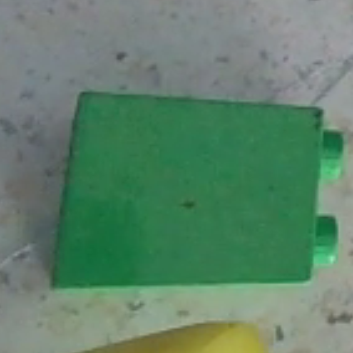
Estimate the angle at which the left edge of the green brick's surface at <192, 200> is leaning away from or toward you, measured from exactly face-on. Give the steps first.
Normal (right, down, forward): [0.08, -0.08, -0.99]
Result: toward by 5 deg
